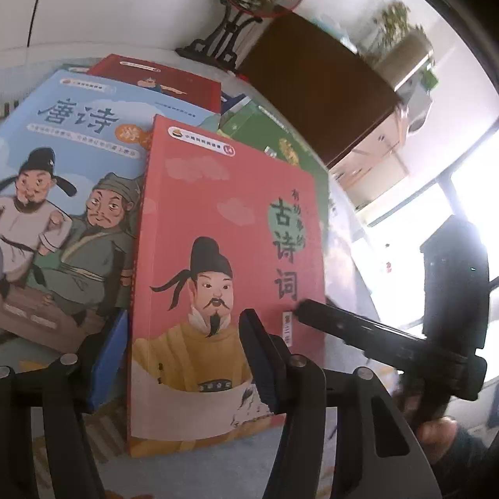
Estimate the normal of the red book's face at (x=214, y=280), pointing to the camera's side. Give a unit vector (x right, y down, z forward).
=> x=0.61, y=-0.27, z=-0.75
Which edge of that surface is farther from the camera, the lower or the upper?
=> Upper
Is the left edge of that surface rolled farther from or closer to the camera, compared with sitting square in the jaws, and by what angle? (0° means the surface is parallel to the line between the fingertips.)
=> 22° closer
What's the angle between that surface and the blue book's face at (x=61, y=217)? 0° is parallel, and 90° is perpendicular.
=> 5°
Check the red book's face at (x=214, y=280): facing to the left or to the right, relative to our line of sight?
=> Right
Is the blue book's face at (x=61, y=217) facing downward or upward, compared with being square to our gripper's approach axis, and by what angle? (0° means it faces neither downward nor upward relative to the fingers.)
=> 35° up
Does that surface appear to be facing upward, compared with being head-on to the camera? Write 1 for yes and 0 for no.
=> 1
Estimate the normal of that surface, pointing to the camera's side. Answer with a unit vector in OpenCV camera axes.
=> x=0.55, y=-0.33, z=-0.76
